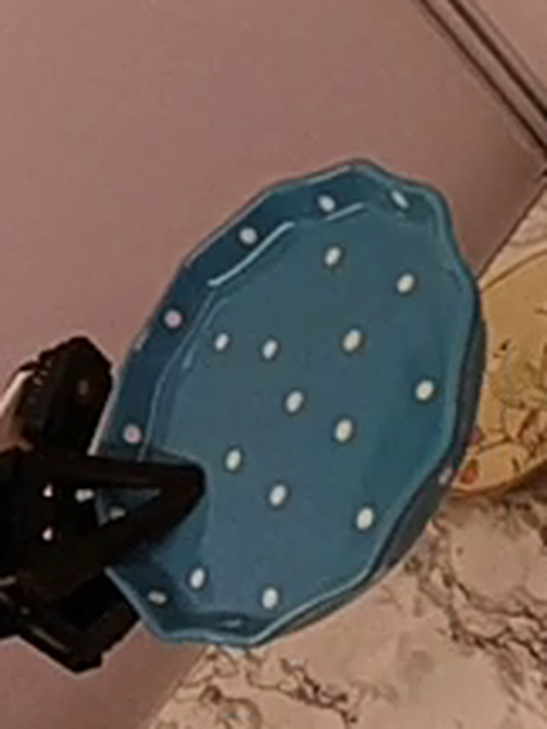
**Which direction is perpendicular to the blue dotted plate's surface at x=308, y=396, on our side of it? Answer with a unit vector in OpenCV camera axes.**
x=-0.68, y=-0.38, z=-0.63

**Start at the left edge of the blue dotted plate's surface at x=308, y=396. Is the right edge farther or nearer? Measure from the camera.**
nearer

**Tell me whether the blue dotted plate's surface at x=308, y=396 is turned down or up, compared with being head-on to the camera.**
up

